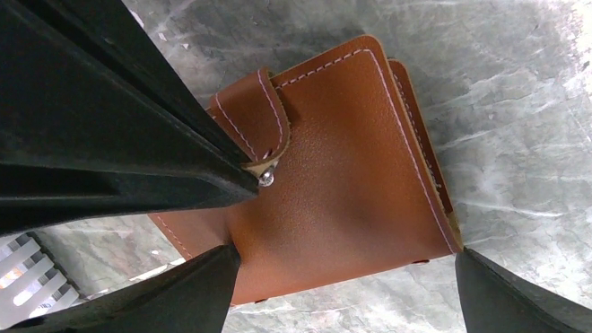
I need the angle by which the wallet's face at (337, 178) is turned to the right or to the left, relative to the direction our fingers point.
9° to the left

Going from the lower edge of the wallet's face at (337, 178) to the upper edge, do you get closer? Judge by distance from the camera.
Yes

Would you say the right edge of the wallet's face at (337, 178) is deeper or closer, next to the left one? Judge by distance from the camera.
Closer

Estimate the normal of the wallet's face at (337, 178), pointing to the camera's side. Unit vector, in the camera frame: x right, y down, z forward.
x=-0.29, y=0.41, z=-0.86

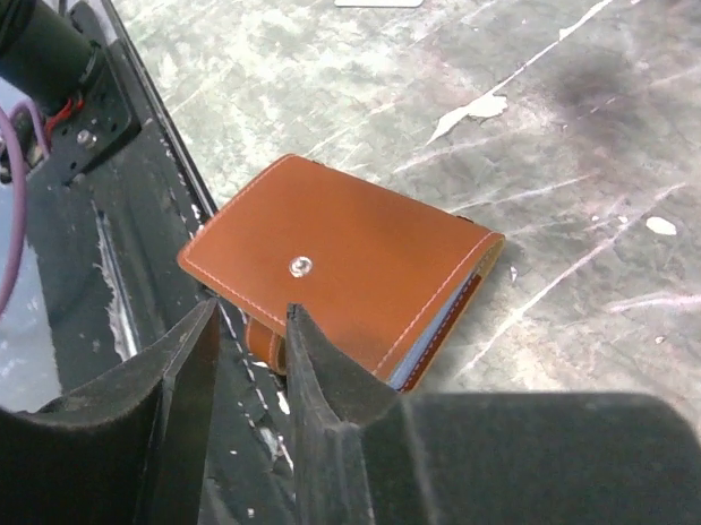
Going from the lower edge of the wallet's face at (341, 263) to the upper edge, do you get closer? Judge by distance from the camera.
No

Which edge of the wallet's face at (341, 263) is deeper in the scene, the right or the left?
The left edge

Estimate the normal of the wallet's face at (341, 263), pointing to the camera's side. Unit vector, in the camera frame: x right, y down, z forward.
x=-0.16, y=-0.57, z=-0.81

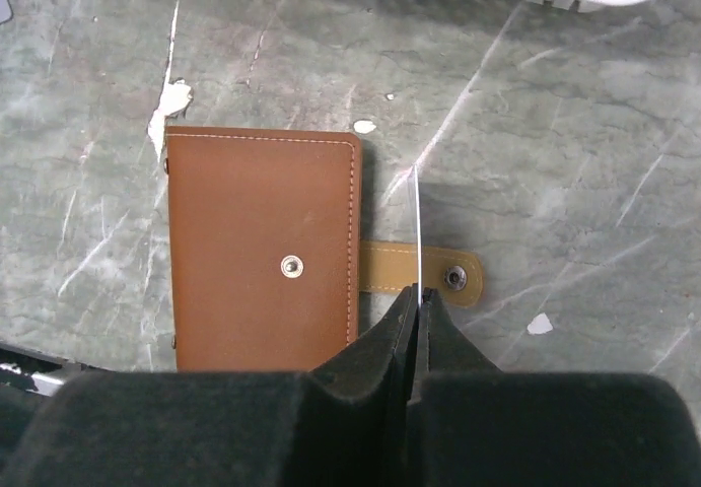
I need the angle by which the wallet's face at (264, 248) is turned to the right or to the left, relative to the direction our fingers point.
3° to the left

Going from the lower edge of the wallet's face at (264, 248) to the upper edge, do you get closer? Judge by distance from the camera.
Yes

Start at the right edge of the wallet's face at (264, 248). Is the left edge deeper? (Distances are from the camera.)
Yes

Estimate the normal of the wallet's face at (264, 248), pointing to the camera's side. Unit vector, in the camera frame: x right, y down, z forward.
x=-0.24, y=0.16, z=-0.96

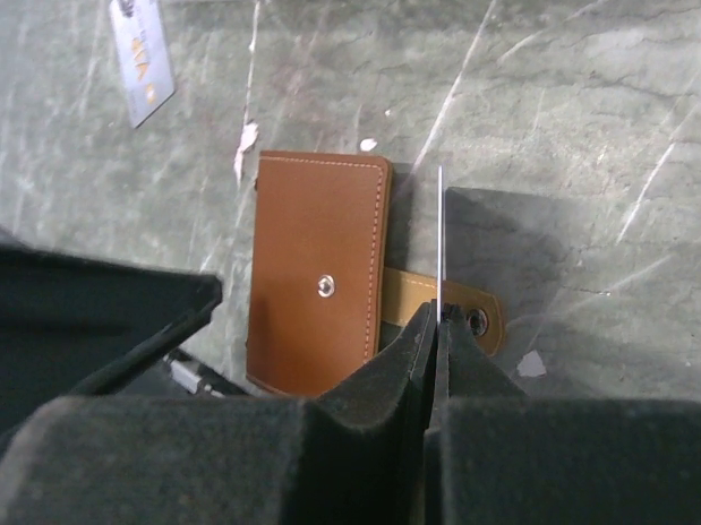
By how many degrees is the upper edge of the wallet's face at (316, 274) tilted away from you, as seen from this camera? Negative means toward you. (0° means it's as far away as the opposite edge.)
-7

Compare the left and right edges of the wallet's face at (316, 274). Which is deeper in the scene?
The left edge

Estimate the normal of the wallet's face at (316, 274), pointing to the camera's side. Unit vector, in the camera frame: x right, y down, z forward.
x=-0.70, y=0.07, z=-0.71

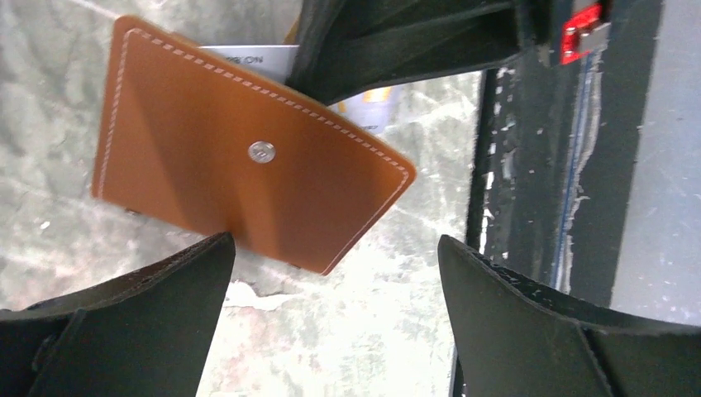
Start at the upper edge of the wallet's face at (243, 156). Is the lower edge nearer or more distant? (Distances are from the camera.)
More distant

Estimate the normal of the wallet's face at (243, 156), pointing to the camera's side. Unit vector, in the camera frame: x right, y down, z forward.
x=0.00, y=0.64, z=-0.76

